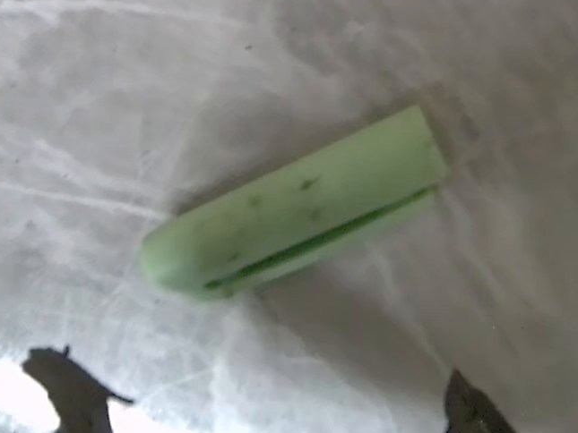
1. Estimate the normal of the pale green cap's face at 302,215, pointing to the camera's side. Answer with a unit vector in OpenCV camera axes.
x=-0.21, y=0.16, z=-0.96
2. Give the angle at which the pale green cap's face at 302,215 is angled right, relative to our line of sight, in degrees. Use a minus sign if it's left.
-11
